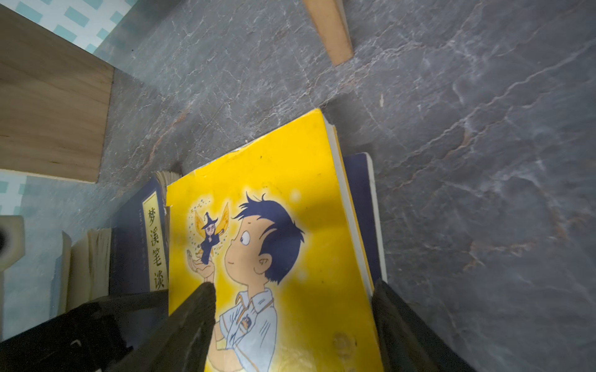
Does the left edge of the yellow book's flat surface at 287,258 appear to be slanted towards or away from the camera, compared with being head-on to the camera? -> away
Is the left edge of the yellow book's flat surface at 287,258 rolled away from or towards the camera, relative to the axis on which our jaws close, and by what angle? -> away by 29°
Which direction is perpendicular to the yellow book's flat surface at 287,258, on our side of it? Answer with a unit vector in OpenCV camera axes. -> (-0.46, -0.14, -0.88)
